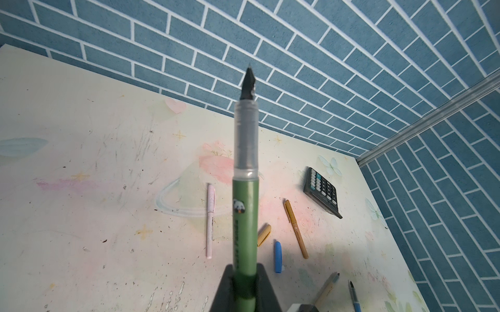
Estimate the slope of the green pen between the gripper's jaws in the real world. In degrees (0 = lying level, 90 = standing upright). 33 degrees
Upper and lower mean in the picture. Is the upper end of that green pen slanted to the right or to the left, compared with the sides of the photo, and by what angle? Right by 1 degree
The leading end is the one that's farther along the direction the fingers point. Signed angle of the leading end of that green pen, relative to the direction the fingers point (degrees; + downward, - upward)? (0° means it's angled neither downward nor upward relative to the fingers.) -67
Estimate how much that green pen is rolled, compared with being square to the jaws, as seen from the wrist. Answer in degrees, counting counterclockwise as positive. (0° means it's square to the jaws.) -1
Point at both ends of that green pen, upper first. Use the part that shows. x=247, y=66 and x=244, y=311
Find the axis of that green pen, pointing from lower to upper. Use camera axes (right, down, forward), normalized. [0.01, -1.00, 0.01]
